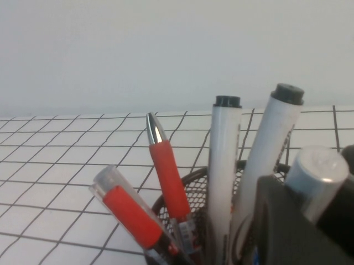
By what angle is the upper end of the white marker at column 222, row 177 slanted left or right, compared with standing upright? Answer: 14 deg right.
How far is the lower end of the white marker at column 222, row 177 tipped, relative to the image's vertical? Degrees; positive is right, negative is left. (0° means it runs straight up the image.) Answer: -3
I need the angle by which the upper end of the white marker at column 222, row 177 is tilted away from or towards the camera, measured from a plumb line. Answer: 26 deg away.
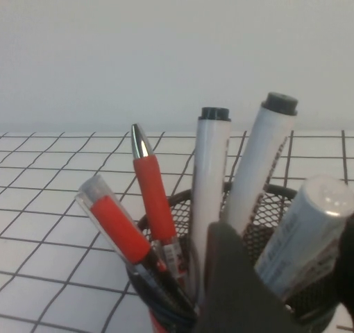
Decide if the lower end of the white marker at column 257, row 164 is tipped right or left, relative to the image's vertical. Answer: Left.
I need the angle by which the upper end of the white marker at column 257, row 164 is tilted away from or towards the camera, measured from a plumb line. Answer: 21 deg away.
